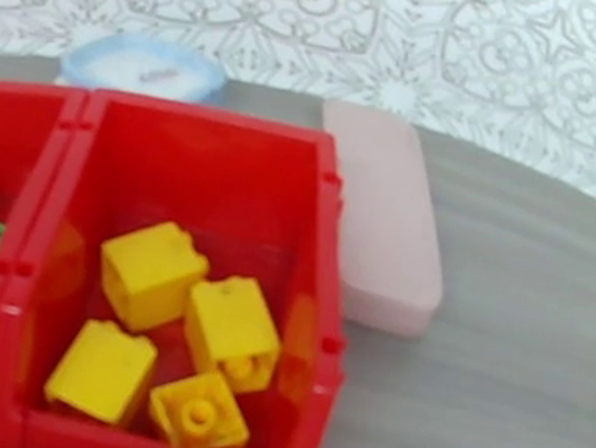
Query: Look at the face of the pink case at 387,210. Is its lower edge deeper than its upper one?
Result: no
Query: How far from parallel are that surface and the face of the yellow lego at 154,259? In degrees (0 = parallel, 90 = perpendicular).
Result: 4°
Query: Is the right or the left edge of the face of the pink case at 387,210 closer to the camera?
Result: left
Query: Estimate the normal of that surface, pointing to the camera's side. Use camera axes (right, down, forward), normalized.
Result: [0.19, -0.70, -0.69]
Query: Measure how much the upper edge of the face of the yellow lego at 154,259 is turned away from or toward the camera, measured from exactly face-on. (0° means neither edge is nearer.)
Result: away by 40°
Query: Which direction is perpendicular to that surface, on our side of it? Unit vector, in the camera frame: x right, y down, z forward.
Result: [0.25, -0.68, -0.69]
